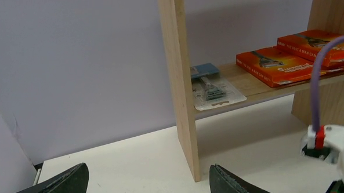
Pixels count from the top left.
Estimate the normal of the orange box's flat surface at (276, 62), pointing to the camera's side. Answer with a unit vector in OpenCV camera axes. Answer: x=-0.14, y=-0.89, z=-0.44
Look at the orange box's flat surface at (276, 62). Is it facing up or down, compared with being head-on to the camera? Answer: Up.
